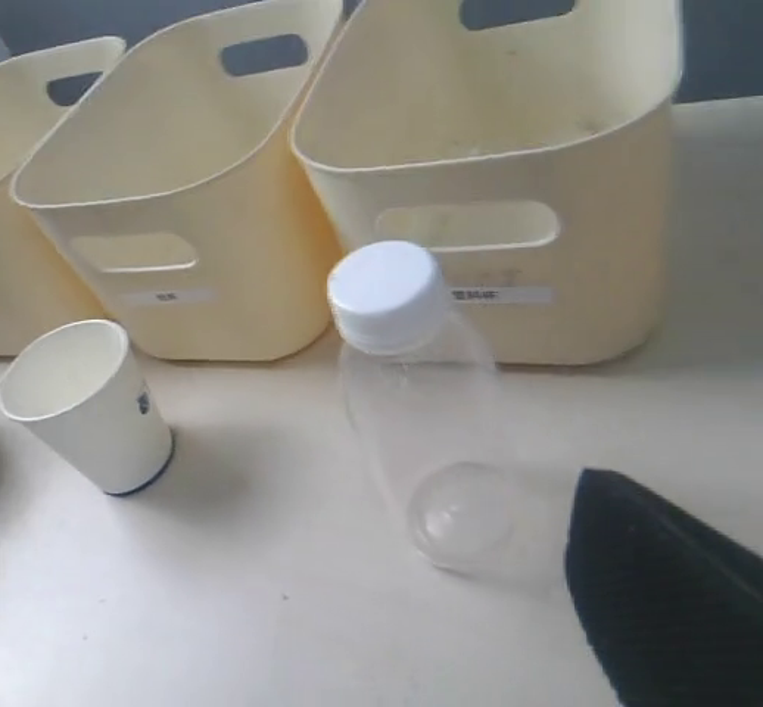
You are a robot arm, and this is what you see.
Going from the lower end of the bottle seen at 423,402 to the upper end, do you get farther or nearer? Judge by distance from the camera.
Nearer
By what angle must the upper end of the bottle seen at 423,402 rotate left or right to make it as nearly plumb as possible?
Turn it 2 deg left
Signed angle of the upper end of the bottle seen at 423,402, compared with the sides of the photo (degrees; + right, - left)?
-15
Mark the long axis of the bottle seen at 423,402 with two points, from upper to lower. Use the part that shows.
379,242 and 470,575
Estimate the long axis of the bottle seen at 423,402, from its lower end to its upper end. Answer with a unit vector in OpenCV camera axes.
x=-0.21, y=-0.70, z=-0.68
